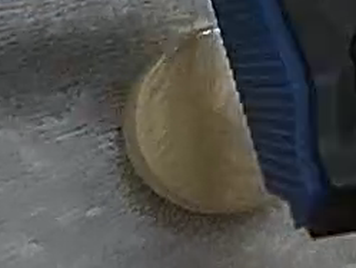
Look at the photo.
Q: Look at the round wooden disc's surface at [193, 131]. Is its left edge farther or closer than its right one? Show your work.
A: Normal (right, down, forward): [0.22, -0.07, -0.97]
Result: closer
